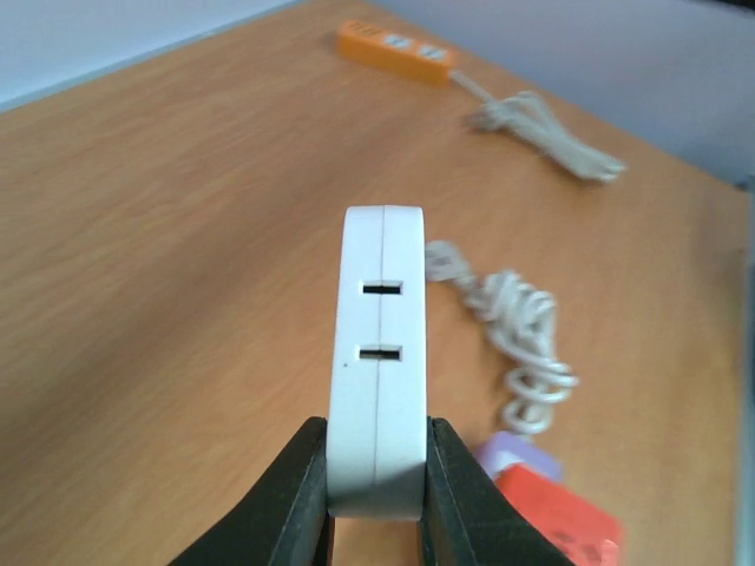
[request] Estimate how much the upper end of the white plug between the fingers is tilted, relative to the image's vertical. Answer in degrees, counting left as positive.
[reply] -1
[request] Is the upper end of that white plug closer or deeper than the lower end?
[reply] deeper
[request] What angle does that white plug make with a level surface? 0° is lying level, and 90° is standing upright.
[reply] 13°
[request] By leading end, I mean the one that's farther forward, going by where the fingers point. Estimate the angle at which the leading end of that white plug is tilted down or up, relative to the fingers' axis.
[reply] 39° up
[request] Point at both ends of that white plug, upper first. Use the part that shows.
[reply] (382, 206) and (376, 519)
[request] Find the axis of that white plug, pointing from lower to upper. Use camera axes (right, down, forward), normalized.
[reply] x=0.02, y=-0.91, z=0.41
